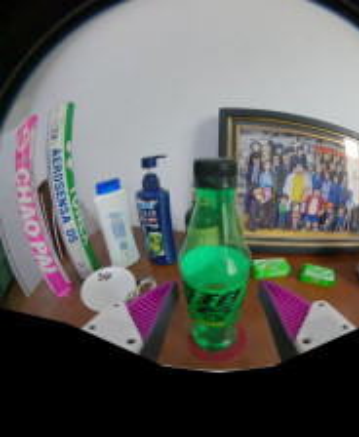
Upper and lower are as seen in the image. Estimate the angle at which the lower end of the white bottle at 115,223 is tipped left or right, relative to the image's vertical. right by 14°
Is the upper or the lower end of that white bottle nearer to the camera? upper
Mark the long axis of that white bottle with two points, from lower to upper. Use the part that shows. 128,266 and 107,180
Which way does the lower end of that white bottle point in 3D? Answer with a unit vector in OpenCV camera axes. (0.08, 0.91, 0.41)
